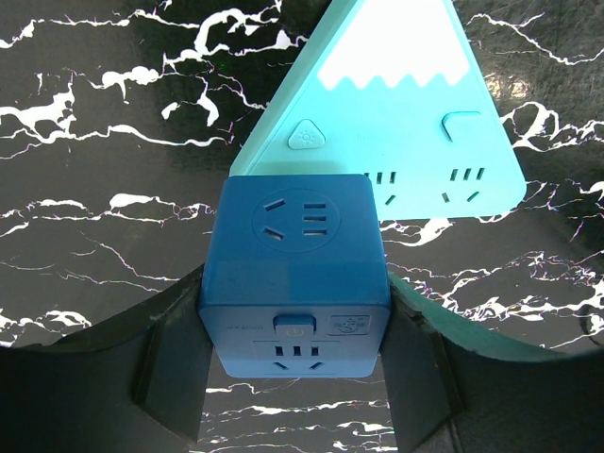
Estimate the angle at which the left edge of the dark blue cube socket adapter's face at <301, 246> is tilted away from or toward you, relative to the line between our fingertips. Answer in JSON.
{"direction": "away", "degrees": 2}
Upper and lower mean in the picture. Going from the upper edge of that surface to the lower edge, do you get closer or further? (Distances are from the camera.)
closer
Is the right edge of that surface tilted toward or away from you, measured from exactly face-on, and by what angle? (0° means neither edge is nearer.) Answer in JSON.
{"direction": "toward", "degrees": 2}
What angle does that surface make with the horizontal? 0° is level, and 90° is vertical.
72°
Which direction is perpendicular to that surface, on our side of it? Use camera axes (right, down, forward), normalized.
[-0.03, -0.61, -0.79]
